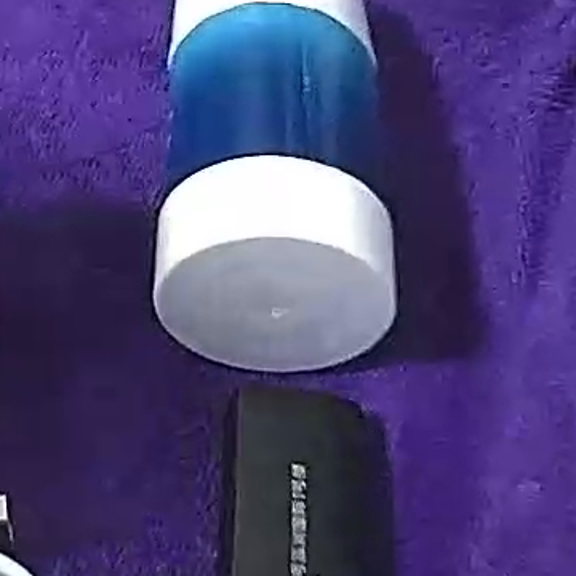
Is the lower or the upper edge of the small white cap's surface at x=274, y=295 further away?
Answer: lower
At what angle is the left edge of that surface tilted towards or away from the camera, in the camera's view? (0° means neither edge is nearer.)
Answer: 3° away
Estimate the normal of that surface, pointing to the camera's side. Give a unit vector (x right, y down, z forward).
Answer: (-0.03, 0.76, -0.65)
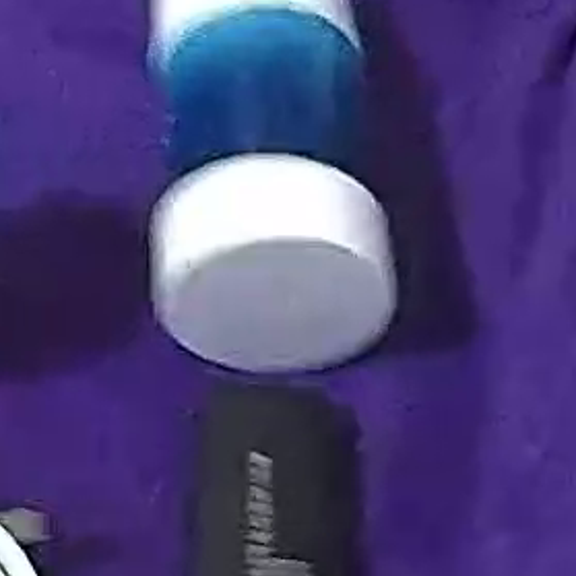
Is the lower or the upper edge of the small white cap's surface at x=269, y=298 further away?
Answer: lower
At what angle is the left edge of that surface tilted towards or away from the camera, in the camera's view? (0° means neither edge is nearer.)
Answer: 2° towards
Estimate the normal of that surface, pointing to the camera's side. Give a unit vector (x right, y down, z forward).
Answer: (0.03, 0.75, -0.66)
